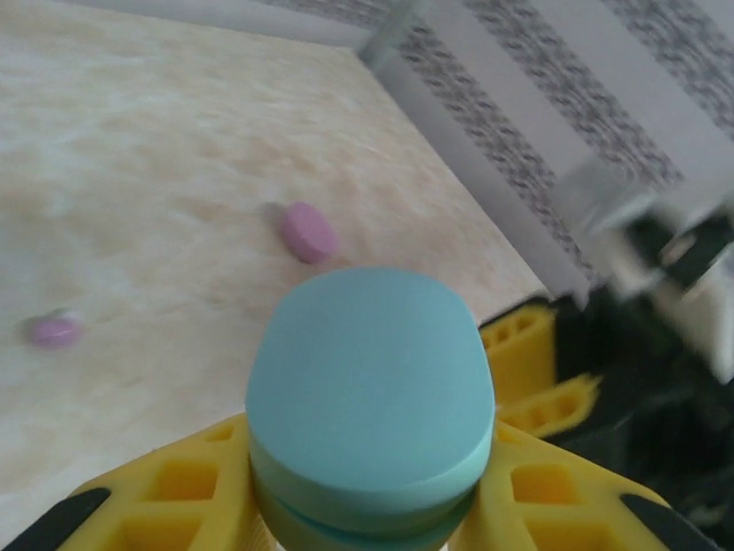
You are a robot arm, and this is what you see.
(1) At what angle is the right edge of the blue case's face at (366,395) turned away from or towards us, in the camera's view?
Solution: Away by 2°
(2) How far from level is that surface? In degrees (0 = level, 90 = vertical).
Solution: 36°
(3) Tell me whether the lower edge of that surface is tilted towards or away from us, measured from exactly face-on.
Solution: Towards
